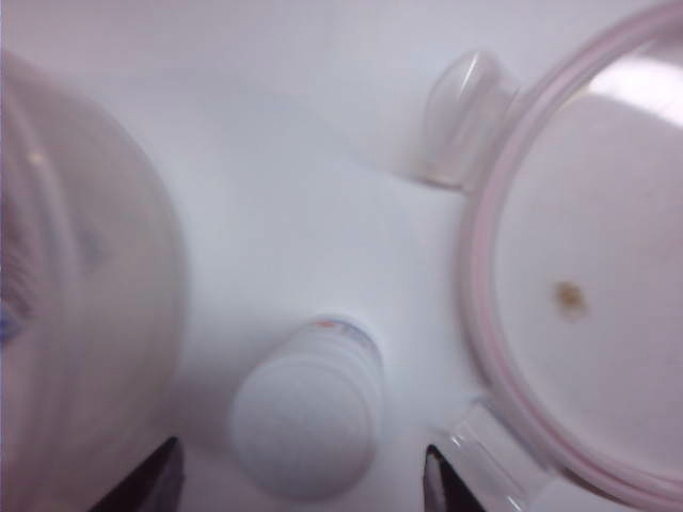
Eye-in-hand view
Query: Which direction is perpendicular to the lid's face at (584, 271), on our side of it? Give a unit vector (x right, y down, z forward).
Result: (-0.11, 0.07, -0.99)
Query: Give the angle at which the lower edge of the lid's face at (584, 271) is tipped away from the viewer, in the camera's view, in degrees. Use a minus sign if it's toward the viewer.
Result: 6
